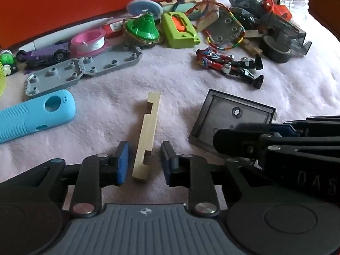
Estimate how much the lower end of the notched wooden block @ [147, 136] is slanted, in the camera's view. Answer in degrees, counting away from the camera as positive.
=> -25
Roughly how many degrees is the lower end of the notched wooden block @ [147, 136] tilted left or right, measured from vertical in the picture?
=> Left by 13 degrees.
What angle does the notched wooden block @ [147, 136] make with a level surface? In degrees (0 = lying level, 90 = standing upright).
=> 3 degrees.
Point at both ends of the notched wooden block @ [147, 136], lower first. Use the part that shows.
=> [136, 180] and [157, 92]
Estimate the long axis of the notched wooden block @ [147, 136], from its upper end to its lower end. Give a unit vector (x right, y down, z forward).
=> (-0.15, 0.87, -0.47)
